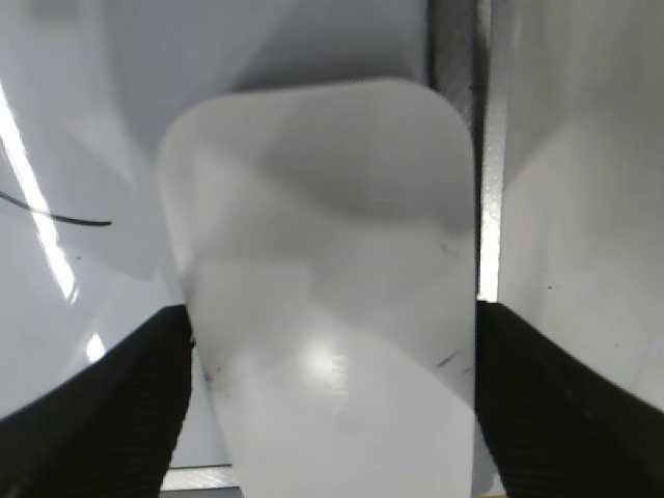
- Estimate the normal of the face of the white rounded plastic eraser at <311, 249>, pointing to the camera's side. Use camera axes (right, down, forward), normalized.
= (-0.04, 0.36, -0.93)
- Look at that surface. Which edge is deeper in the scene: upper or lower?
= Lower.
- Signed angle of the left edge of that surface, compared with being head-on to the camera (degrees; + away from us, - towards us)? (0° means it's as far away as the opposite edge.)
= 5
